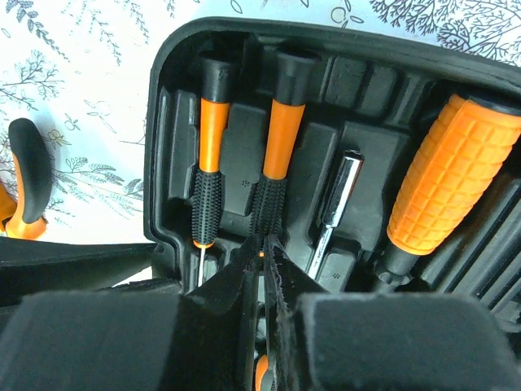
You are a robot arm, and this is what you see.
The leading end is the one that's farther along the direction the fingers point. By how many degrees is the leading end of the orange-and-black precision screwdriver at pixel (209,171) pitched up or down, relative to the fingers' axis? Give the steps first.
Ends: upper (219,52); lower (200,285)
Axis, lower to upper (right, down, forward): [0.16, -0.83, -0.54]
Fingers: [0.01, -0.76, 0.65]
Result: up by 74°

